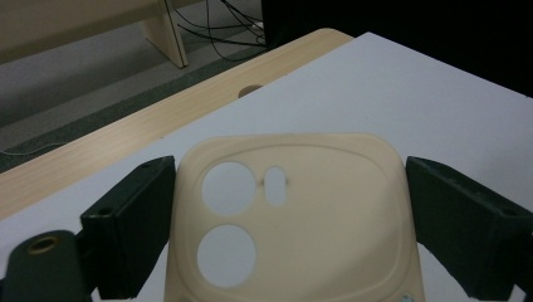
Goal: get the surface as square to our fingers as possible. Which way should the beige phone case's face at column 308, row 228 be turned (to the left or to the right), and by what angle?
Turn it to the right by 3°
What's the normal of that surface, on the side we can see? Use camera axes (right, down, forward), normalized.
[-0.04, -0.26, -0.96]
